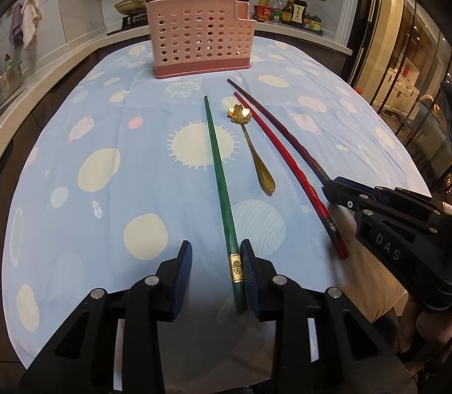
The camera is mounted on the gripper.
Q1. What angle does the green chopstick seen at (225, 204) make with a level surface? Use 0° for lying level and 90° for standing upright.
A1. 1 degree.

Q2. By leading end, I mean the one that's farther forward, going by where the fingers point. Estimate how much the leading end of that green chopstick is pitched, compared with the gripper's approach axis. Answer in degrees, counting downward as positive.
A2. -44

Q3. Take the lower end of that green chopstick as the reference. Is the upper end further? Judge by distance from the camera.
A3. Yes.

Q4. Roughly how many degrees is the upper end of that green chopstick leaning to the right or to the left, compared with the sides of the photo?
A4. 10 degrees left.

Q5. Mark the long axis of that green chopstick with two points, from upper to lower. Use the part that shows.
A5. (205, 95) and (243, 312)

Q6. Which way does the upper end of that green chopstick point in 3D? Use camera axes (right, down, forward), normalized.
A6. x=-0.16, y=-0.85, z=0.50

